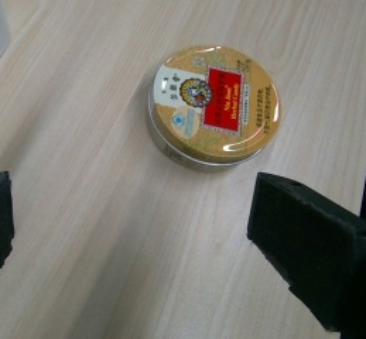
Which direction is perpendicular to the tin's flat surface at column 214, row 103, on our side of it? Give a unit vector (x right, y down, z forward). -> [0.29, -0.33, -0.90]
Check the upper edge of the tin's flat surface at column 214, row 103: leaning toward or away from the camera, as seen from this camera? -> Away from the camera.
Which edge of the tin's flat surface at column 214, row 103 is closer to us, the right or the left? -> The left edge.
